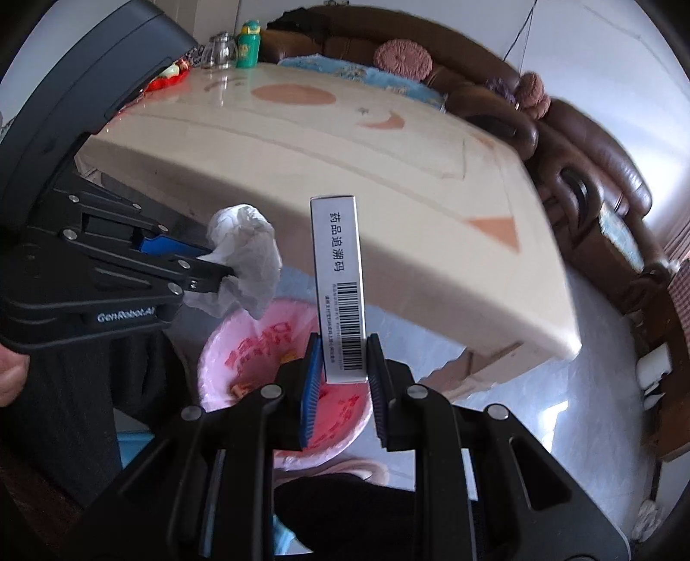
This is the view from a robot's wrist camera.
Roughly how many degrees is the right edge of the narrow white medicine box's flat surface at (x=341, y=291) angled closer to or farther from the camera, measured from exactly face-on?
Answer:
4° closer
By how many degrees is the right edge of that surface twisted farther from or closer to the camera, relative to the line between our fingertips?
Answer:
3° closer
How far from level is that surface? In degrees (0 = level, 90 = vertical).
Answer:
44°
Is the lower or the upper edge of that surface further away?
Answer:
lower
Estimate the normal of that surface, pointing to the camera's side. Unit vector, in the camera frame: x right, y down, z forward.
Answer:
(-0.05, 0.10, -0.99)
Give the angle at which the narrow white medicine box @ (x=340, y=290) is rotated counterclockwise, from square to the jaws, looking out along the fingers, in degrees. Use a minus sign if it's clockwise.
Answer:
6
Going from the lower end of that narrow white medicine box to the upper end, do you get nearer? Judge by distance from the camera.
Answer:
yes
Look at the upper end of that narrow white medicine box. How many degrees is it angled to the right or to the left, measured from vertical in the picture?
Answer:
6° left
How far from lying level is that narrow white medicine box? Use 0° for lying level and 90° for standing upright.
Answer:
38°
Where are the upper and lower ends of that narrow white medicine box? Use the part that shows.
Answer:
(x=330, y=195) and (x=350, y=384)
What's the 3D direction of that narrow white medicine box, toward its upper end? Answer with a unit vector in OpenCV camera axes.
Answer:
(-0.10, -0.99, -0.09)
